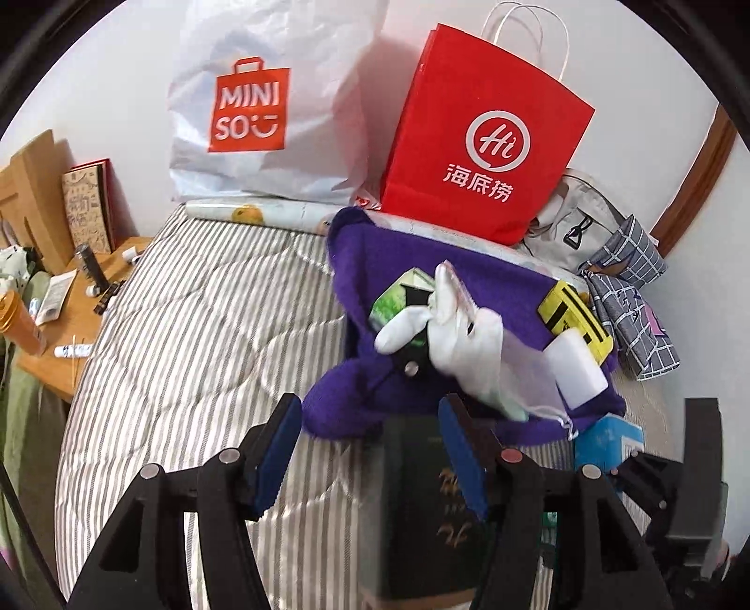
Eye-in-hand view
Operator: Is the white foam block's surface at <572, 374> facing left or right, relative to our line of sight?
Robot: Left.
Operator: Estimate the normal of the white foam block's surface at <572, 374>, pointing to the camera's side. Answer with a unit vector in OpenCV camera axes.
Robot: (-0.91, 0.14, -0.38)
